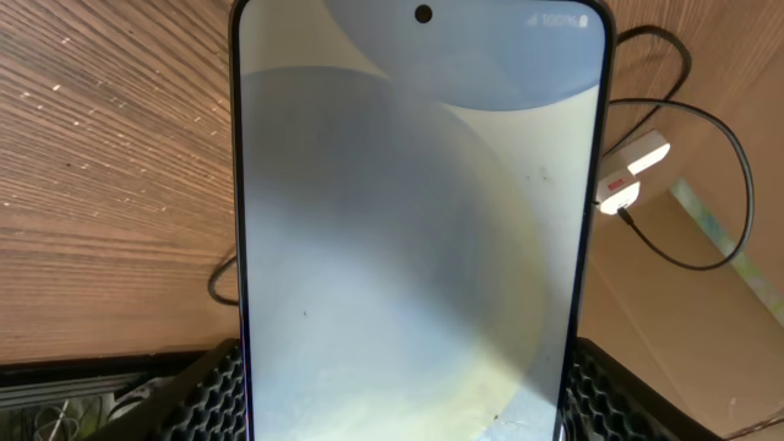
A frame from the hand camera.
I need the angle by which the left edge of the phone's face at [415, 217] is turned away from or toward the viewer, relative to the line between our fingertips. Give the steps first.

Normal (right, down, forward): [-0.02, 0.24, -0.97]
Line between the fingertips: [1.00, 0.01, 0.00]
Result: Away by 1 degree

